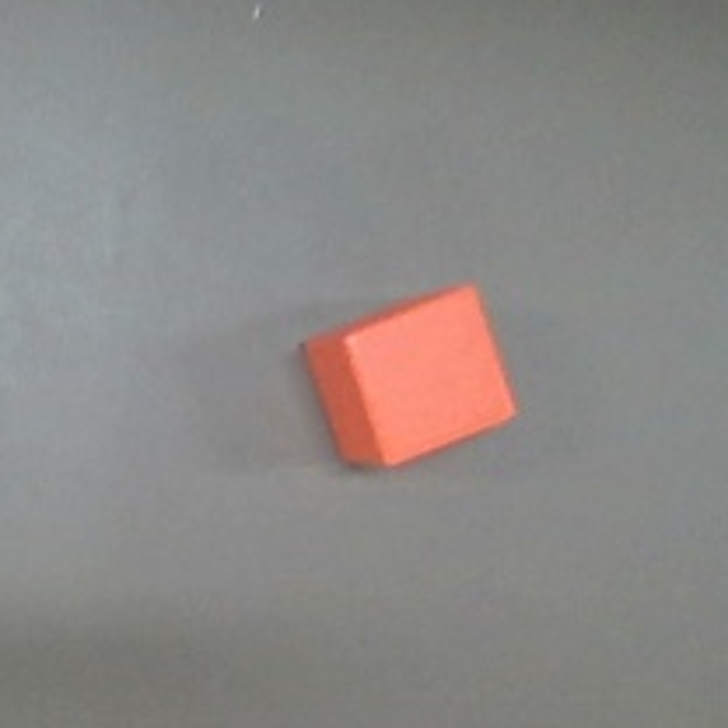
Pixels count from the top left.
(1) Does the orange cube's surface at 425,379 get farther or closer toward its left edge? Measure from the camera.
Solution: closer
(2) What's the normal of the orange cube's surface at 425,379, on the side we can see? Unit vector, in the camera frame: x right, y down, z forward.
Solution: (0.32, 0.05, -0.95)
